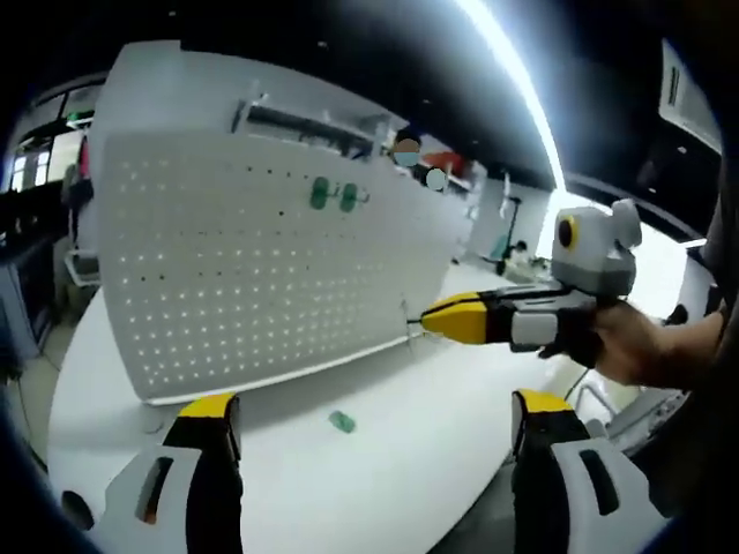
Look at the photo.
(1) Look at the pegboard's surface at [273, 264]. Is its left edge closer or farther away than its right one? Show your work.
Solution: Normal (right, down, forward): x=0.65, y=0.36, z=-0.67
Result: closer
